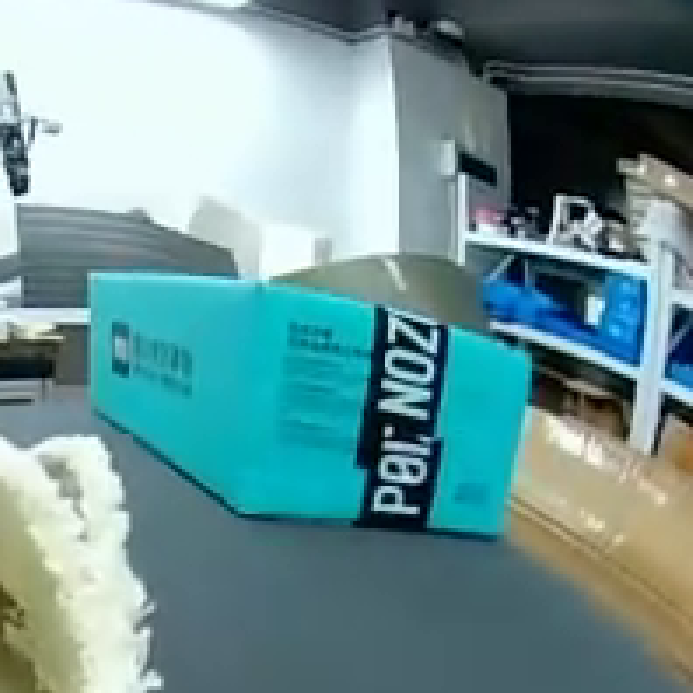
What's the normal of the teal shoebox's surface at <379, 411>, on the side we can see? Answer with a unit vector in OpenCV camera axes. x=0.56, y=0.13, z=-0.82
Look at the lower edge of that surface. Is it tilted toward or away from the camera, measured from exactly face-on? away
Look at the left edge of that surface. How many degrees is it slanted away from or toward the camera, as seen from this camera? 36° toward
